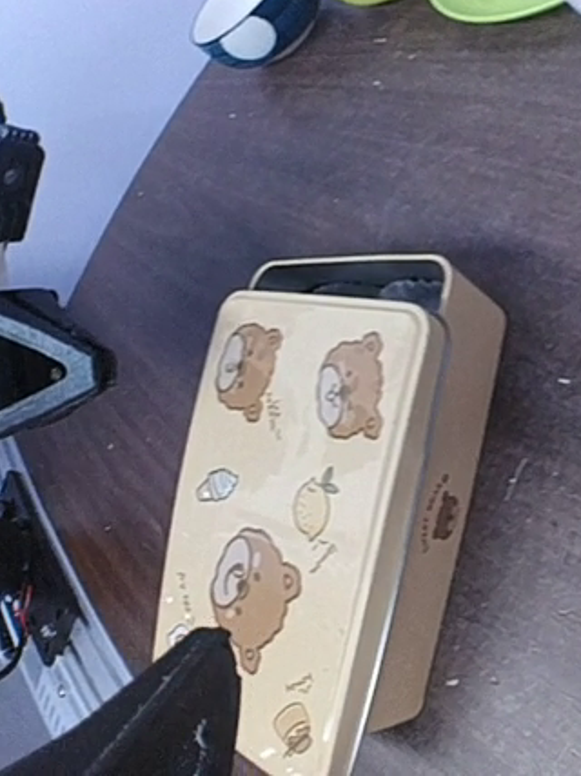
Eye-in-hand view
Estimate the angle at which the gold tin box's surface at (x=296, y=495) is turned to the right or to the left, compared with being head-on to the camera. 45° left
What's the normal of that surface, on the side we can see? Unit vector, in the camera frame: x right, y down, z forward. [-0.70, -0.21, -0.68]
